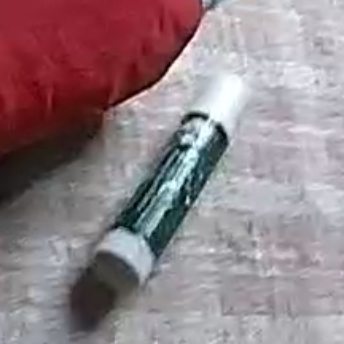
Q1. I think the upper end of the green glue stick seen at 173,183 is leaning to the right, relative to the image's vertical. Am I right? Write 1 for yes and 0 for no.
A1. 1

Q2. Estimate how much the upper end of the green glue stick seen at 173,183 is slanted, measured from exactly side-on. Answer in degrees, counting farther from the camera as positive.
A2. 36

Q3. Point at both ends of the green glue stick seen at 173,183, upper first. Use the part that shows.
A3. 238,76 and 102,287

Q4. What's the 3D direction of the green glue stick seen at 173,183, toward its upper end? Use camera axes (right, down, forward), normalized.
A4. [0.45, -0.67, 0.59]

